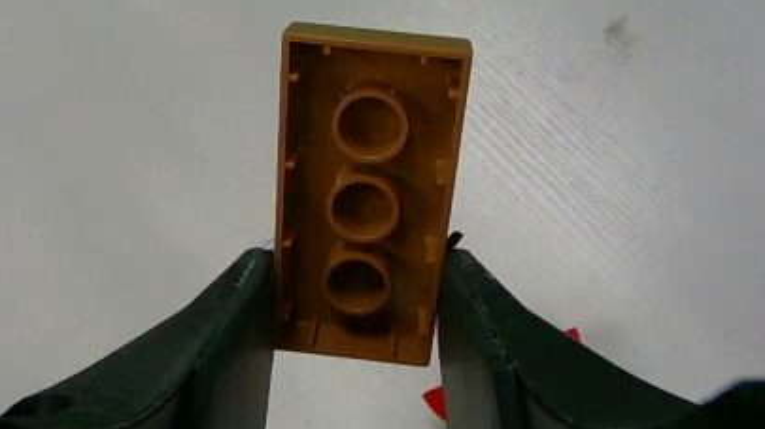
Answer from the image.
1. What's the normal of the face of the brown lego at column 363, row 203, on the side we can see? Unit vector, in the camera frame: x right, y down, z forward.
x=-0.07, y=0.39, z=-0.92
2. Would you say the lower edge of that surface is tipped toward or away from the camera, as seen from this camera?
Away
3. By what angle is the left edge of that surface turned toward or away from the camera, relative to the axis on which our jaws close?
5° away
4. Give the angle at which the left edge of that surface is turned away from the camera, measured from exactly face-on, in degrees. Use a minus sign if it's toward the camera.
6
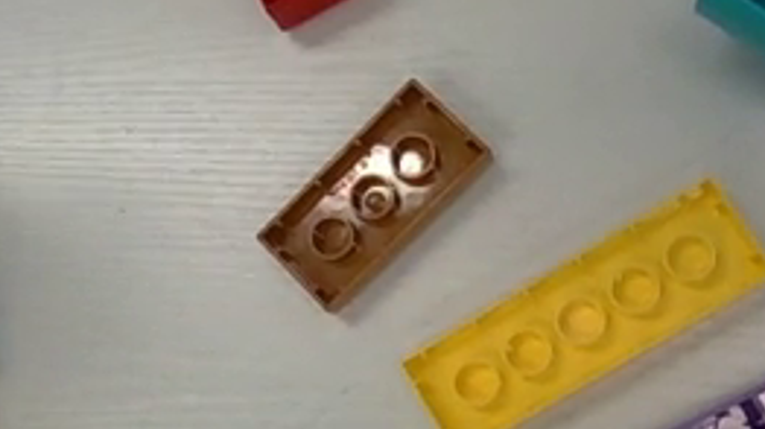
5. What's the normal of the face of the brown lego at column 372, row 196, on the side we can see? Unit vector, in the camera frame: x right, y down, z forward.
x=-0.20, y=-0.17, z=-0.96
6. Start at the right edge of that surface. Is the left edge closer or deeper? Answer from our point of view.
Deeper
